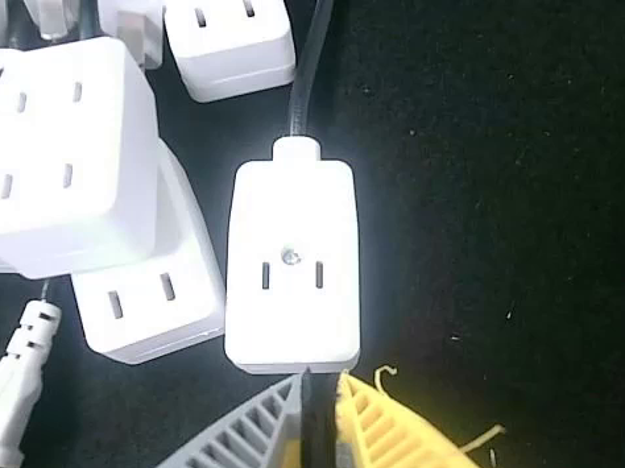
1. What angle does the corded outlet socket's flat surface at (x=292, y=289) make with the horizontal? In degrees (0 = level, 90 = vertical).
2°
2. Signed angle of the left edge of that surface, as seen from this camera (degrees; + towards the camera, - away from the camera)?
-6
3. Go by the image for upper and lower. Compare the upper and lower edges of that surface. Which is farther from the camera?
Upper
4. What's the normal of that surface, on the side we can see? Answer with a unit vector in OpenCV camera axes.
(-0.07, -0.40, -0.91)
